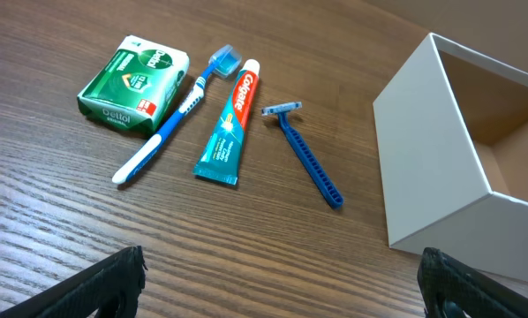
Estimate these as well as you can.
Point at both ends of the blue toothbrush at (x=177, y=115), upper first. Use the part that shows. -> (x=233, y=48) and (x=119, y=186)
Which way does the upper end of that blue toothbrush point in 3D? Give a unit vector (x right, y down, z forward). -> x=0.33, y=-0.72, z=0.61
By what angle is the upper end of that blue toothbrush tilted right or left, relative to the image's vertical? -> Right by 40°.
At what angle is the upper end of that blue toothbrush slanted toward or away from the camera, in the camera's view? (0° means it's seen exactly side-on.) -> Away from the camera by 39°.
